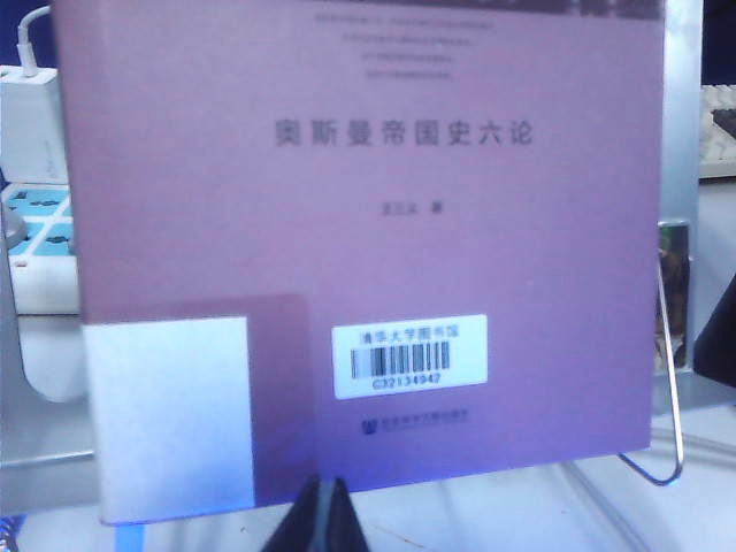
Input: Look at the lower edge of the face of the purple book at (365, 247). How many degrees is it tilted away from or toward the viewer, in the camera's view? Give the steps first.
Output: Normal (right, down, forward): x=0.23, y=0.12, z=-0.97
Result: Away by 4°
